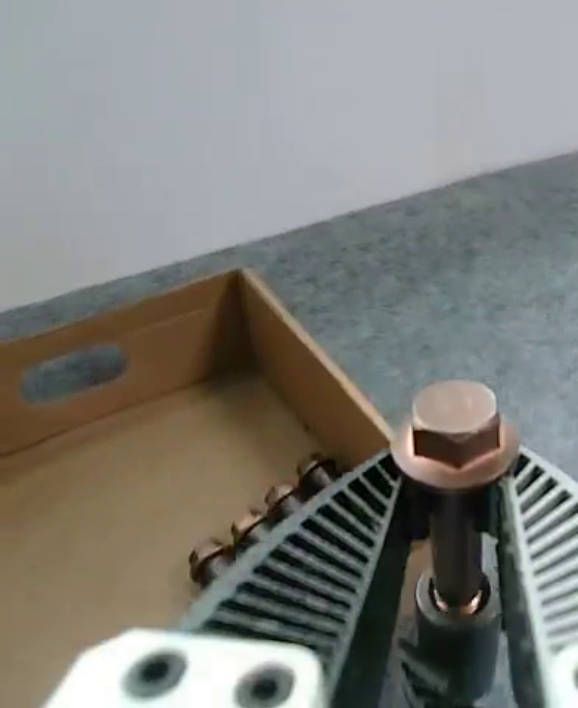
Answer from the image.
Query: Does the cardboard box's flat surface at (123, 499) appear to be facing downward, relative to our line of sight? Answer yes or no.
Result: no
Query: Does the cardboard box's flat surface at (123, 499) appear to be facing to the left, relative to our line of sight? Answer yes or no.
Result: yes
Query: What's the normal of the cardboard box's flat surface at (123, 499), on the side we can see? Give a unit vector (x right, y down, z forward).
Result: [-0.10, -0.73, -0.67]
